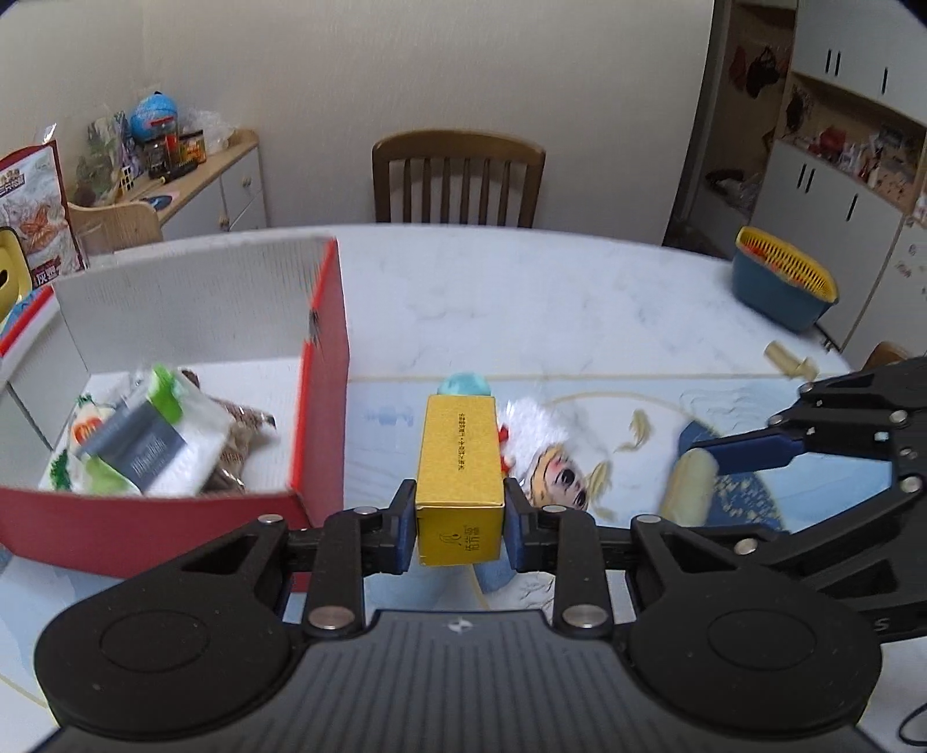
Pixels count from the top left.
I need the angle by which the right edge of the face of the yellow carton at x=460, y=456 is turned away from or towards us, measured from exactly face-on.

Away from us by 3 deg.

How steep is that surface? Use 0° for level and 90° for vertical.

14 deg.

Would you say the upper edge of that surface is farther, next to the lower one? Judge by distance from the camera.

Yes.

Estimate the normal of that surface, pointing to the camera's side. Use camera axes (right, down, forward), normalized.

[0.03, -0.88, -0.48]

